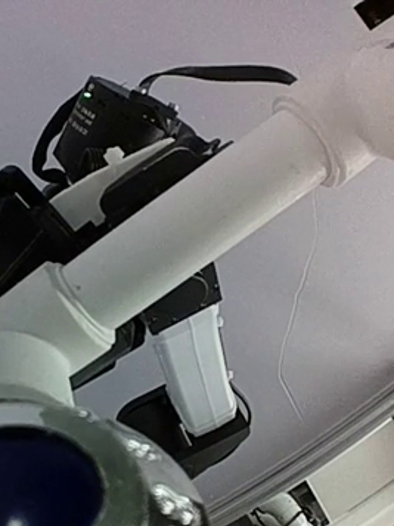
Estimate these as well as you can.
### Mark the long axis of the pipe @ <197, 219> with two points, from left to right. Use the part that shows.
<80, 304> and <315, 135>

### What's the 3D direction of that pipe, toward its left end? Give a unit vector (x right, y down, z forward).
[-0.82, 0.57, 0.03]

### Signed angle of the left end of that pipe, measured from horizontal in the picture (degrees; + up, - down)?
-36

